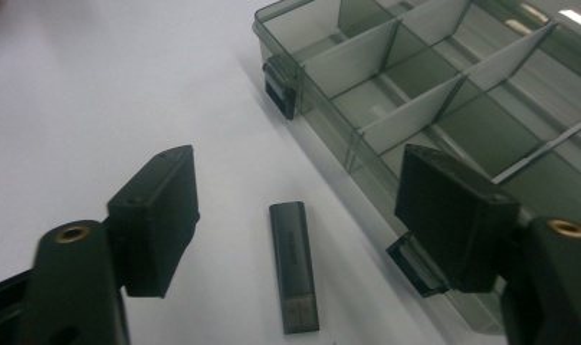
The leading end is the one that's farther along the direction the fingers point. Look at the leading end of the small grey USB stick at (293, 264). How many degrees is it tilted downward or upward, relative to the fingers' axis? 50° upward
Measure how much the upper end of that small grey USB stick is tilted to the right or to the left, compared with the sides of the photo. 7° to the left
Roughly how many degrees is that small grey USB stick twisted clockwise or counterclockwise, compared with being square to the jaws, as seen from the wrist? 8° counterclockwise
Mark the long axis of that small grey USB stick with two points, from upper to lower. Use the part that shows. (286, 203) and (302, 332)
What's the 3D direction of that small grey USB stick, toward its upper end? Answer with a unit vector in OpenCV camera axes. (-0.12, -0.92, 0.38)
